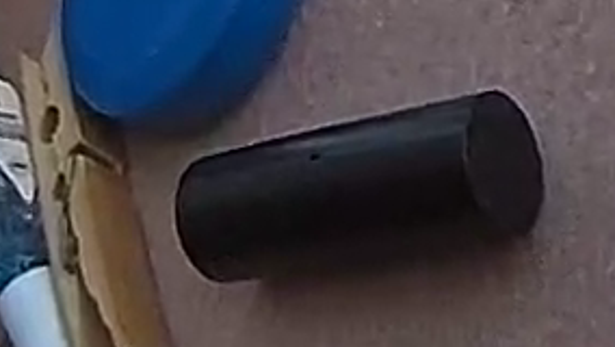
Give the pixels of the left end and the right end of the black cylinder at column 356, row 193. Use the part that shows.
column 176, row 230 and column 539, row 155
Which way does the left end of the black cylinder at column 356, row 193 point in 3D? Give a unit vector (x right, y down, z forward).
[-0.73, 0.16, 0.66]
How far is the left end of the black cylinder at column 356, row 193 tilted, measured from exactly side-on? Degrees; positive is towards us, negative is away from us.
-41
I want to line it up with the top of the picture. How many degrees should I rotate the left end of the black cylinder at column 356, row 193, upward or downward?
turn it 12 deg up
